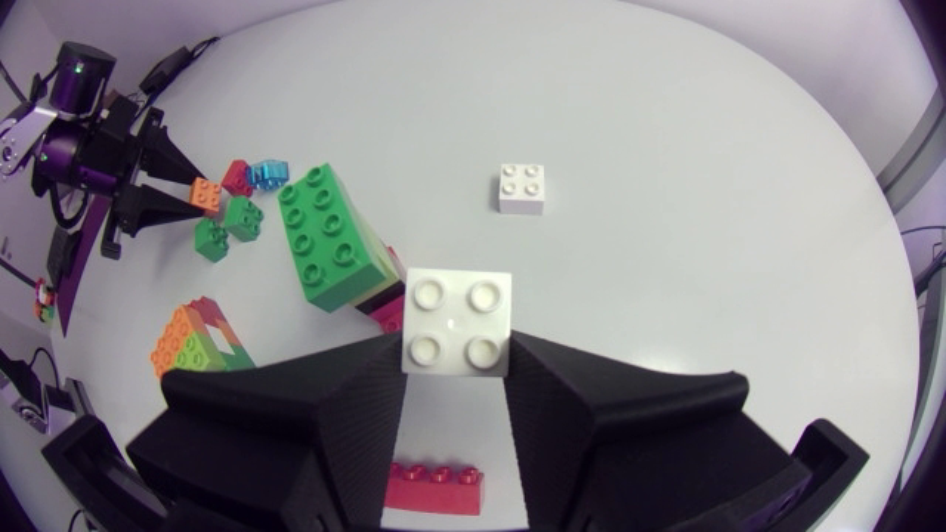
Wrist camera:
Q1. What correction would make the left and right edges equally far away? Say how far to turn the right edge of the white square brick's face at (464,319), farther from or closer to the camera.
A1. turn it 7 degrees closer to the camera

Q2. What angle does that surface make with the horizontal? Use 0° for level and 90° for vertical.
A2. 22 degrees

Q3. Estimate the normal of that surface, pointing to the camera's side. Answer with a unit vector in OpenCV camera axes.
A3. x=0.14, y=-0.11, z=-0.98

